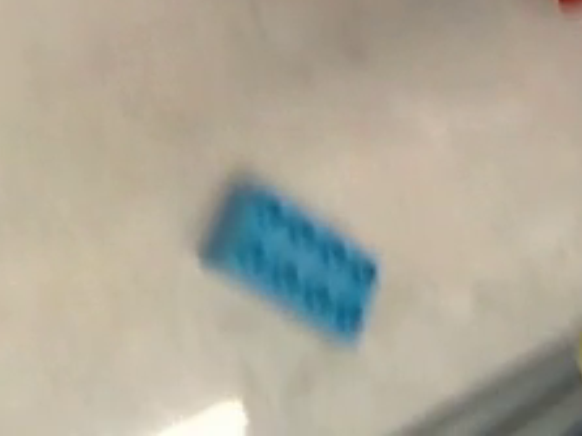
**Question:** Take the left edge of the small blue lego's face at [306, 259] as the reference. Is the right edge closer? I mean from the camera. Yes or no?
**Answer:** no

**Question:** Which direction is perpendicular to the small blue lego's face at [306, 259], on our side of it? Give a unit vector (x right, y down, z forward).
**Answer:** [0.56, -0.06, -0.83]

